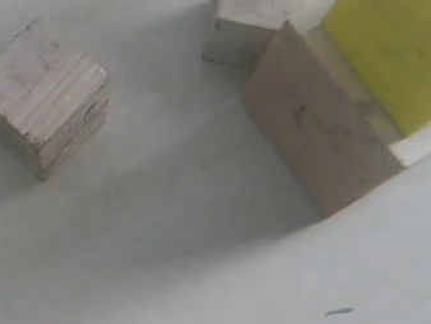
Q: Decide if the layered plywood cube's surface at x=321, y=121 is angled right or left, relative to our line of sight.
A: Left.
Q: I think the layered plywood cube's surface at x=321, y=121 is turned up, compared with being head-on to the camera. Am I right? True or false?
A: False.
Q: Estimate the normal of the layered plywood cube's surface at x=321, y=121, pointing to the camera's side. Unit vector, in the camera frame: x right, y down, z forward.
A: (-0.78, 0.50, -0.37)
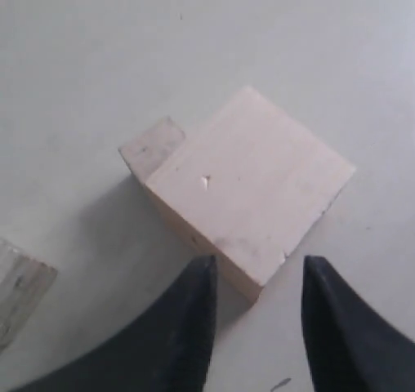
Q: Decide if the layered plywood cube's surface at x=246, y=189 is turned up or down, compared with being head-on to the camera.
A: Up.
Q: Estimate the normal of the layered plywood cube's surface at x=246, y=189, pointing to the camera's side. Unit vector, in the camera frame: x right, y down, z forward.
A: (-0.02, -0.31, -0.95)
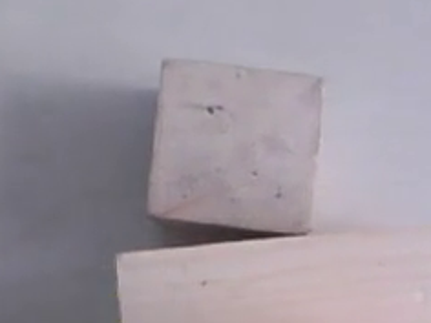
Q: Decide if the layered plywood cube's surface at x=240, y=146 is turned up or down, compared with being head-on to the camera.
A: Up.
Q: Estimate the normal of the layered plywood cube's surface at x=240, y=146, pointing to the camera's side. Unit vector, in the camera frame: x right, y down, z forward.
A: (-0.01, -0.17, -0.99)
